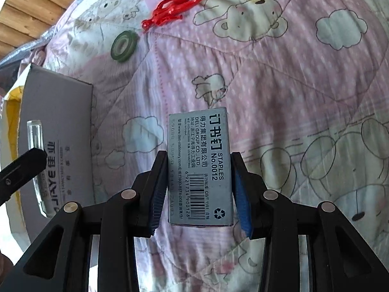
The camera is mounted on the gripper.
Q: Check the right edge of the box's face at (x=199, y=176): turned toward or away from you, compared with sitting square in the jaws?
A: Toward me.
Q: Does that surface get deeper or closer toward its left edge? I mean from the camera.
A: Deeper.
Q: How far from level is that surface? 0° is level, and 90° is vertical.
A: 16°.
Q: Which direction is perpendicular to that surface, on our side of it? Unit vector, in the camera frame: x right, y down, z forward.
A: [-0.28, -0.23, -0.93]
